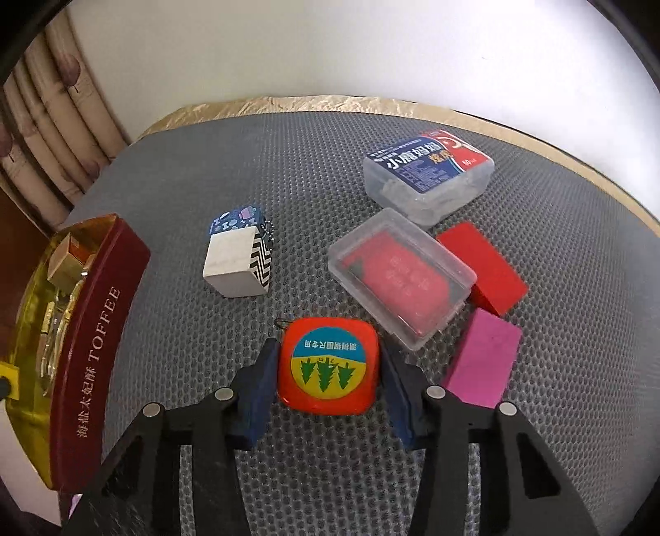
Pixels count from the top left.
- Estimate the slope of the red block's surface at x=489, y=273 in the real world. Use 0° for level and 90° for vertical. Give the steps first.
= Normal (right, down, forward): [-0.18, -0.53, -0.83]
Up: [-0.13, -0.54, -0.83]
Result: 3 degrees
